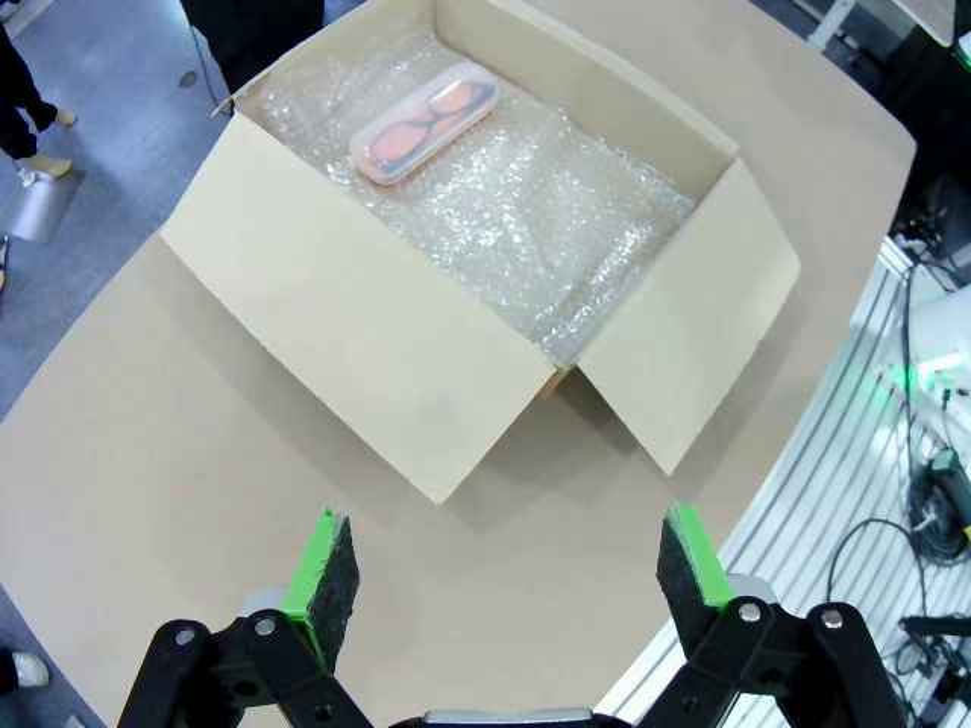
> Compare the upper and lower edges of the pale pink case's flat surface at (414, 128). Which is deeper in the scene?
Upper.
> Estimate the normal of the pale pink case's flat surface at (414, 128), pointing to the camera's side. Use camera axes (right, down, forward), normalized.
[0.07, -0.28, -0.96]
